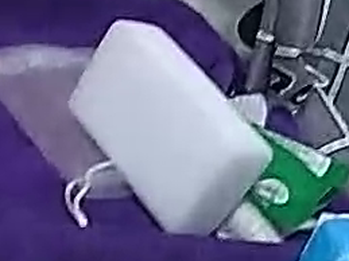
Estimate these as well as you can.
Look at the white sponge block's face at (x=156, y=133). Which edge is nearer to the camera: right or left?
the right edge
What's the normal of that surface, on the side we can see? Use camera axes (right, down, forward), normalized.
x=-0.58, y=-0.02, z=-0.81
